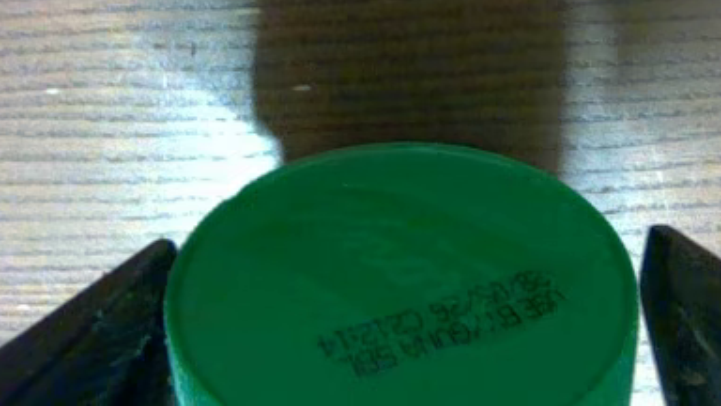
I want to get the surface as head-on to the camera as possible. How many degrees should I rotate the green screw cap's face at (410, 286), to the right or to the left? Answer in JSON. {"turn": "none", "degrees": 0}
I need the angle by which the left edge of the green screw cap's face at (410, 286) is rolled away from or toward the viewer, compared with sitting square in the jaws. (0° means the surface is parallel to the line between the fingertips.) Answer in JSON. {"direction": "none", "degrees": 0}
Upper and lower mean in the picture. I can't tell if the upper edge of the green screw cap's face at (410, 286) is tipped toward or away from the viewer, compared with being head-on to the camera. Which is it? Away.
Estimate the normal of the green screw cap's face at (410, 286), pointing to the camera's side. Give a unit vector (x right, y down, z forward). x=-0.04, y=-0.70, z=-0.71
